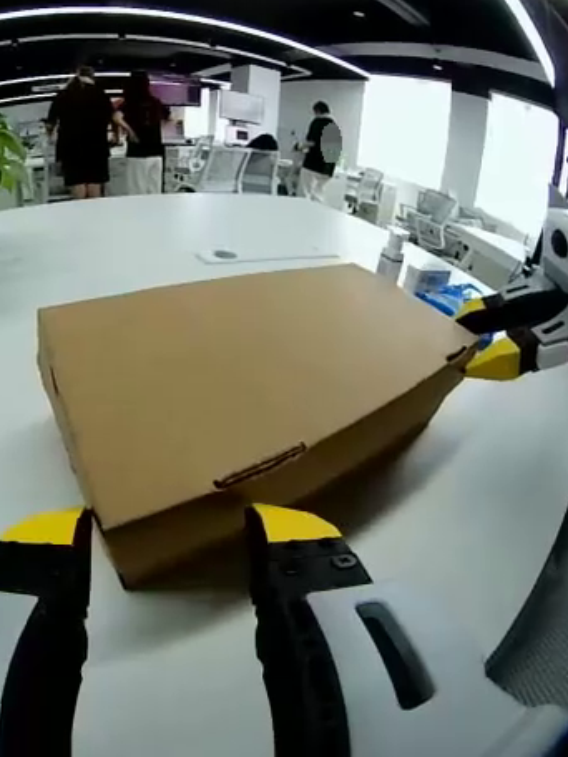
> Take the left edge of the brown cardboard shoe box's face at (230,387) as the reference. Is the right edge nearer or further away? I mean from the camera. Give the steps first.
Normal (right, down, forward): x=0.22, y=-0.76, z=-0.61
Result: further away
